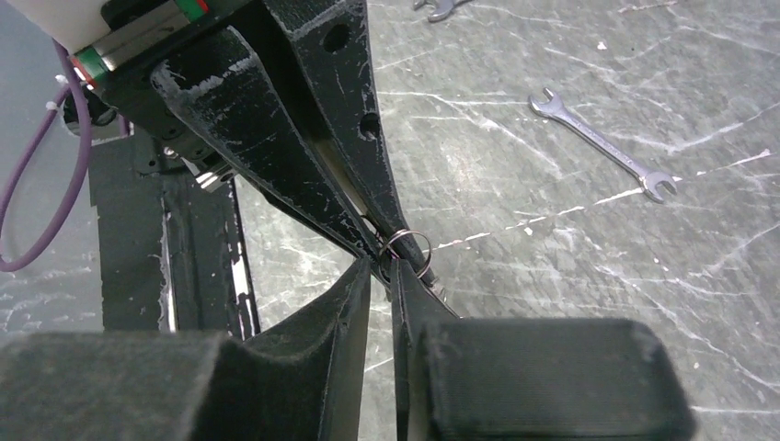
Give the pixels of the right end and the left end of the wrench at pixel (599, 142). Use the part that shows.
(672, 196) and (532, 92)
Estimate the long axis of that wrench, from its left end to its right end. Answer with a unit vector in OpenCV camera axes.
[0.71, 0.66, -0.24]
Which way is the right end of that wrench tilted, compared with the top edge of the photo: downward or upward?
downward
